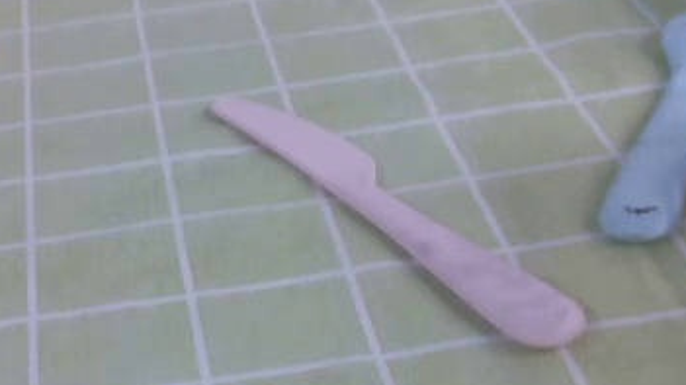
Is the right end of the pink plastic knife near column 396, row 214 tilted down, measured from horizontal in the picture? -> Yes
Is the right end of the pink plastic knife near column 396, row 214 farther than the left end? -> No
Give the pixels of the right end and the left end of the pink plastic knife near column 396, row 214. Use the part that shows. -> column 568, row 346 and column 227, row 83
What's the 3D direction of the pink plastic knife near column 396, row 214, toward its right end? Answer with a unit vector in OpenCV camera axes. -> [0.54, 0.43, -0.72]
